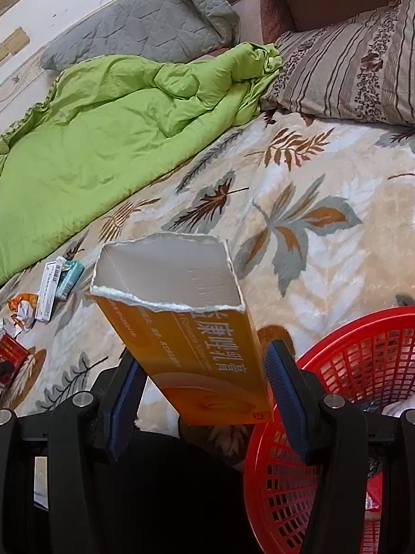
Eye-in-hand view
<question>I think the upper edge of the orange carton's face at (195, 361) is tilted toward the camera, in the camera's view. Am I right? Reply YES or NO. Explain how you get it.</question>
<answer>Normal (right, down, forward): x=-0.07, y=0.64, z=-0.77
Result: YES</answer>
